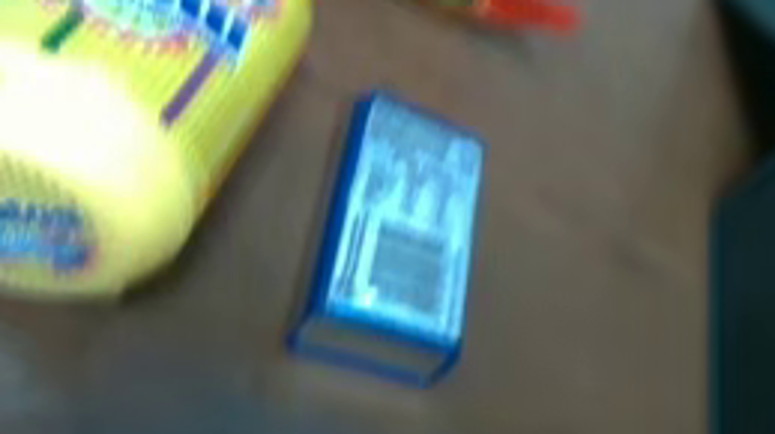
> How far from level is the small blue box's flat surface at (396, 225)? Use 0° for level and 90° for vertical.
1 deg
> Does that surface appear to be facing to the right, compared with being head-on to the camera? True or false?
true
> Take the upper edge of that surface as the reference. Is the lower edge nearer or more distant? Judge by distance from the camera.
nearer
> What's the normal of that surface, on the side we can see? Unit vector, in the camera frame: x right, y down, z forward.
[0.40, -0.51, -0.76]
